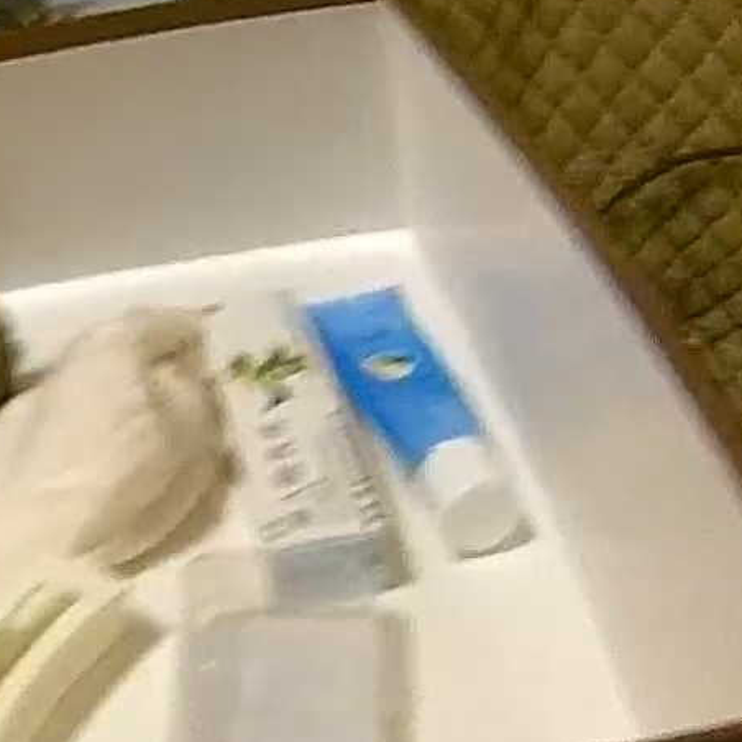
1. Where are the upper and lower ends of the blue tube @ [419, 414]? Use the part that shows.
[332, 282] and [500, 550]
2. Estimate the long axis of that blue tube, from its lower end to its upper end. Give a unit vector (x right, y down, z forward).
(-0.29, -0.46, 0.84)
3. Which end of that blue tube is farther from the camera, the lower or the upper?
the upper end
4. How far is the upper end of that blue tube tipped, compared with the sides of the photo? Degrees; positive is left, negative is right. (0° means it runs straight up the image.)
32
